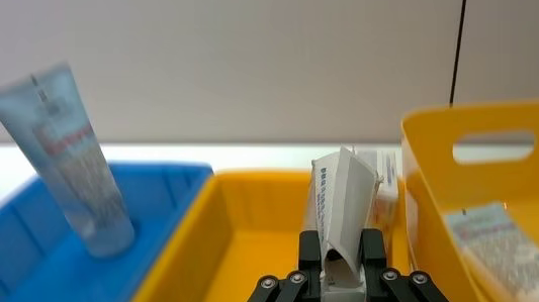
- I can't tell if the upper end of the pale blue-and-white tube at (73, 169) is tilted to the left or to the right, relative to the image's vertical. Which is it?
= Left
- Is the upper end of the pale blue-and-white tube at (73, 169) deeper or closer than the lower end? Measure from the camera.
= Closer
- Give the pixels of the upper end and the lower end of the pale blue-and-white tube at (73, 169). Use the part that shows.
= (20, 74) and (120, 251)
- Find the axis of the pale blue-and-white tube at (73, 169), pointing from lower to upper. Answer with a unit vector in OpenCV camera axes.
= (-0.10, -0.81, -0.58)
